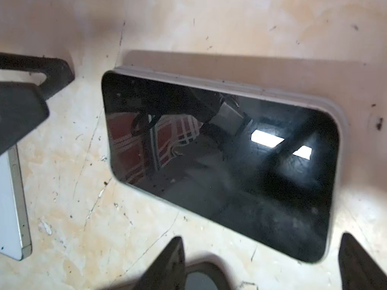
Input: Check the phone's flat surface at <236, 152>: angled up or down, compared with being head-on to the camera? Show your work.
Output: Normal (right, down, forward): x=-0.61, y=0.27, z=-0.74
Result: Down
